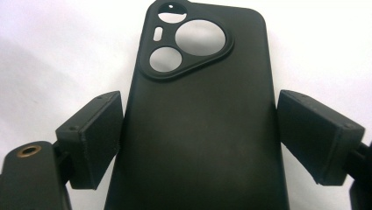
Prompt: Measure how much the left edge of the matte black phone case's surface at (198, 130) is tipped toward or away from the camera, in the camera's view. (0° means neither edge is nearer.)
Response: 4 degrees toward

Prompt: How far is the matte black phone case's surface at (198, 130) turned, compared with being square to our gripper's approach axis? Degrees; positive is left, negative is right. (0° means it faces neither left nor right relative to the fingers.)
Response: 0

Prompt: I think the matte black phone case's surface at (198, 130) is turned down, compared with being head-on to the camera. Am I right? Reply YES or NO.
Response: NO

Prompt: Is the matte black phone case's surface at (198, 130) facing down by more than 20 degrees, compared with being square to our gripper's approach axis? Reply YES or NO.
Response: NO

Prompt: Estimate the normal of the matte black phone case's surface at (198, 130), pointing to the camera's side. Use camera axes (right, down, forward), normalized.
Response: [0.01, -0.36, -0.93]

